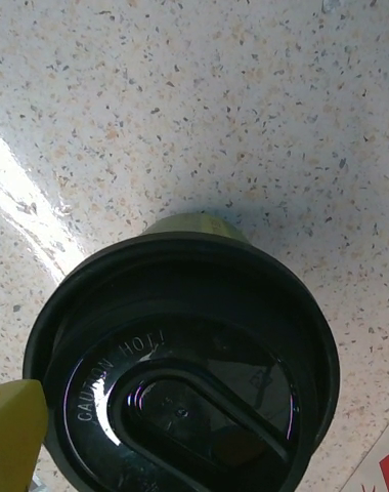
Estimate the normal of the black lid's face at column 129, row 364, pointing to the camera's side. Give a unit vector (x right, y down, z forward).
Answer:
x=-0.01, y=0.28, z=-0.96
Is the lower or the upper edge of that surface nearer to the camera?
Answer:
the upper edge
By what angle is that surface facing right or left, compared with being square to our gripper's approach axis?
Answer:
2 degrees right
